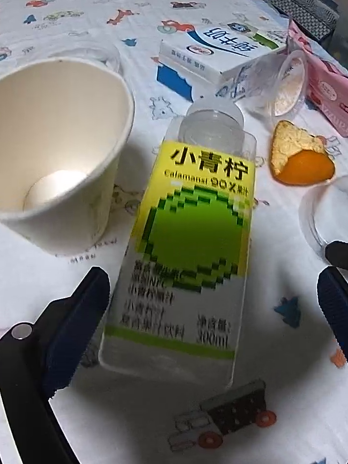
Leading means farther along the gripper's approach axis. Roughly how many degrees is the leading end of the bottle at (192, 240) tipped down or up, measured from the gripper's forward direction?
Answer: 39 degrees up.
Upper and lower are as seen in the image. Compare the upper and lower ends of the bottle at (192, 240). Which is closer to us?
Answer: Lower.
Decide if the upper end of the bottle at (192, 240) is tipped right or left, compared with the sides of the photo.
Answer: Right.
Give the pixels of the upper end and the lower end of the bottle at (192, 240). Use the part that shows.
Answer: (222, 98) and (163, 382)
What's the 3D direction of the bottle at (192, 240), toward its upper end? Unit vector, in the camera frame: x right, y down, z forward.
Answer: [0.21, -0.87, 0.45]
